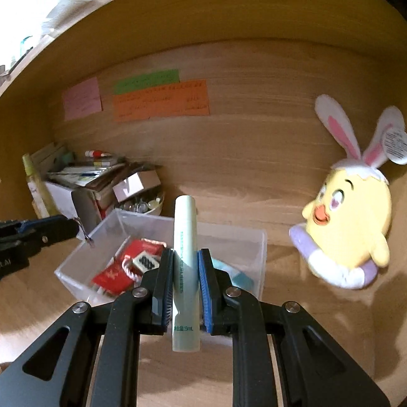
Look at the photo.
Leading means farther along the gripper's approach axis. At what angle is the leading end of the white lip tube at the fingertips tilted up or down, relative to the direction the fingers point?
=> 39° up
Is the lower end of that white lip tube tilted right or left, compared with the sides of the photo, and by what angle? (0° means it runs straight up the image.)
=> 1° right
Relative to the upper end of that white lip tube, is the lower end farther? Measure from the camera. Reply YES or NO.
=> NO
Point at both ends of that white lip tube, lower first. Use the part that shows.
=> (186, 351) and (185, 195)
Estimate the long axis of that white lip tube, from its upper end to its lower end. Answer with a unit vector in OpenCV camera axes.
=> (0.07, 0.80, -0.60)
